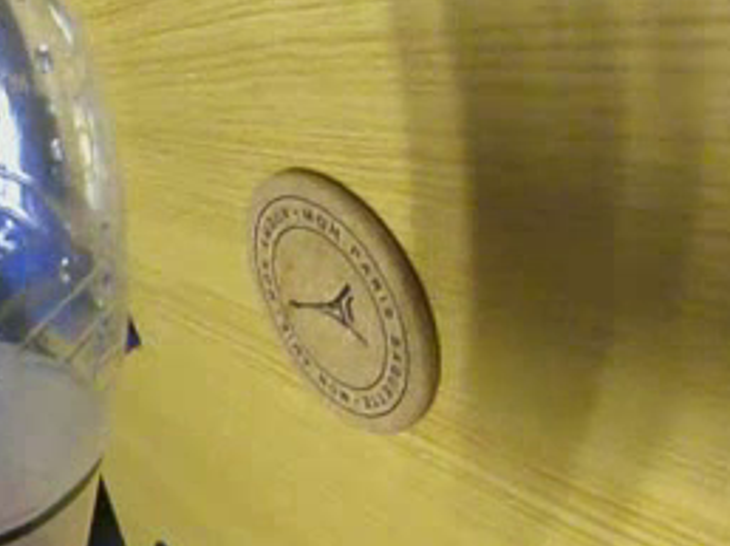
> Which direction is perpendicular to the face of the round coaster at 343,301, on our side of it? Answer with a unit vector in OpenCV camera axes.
x=-0.76, y=0.39, z=-0.51
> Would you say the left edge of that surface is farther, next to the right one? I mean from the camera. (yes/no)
yes
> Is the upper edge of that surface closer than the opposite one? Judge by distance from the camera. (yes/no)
yes
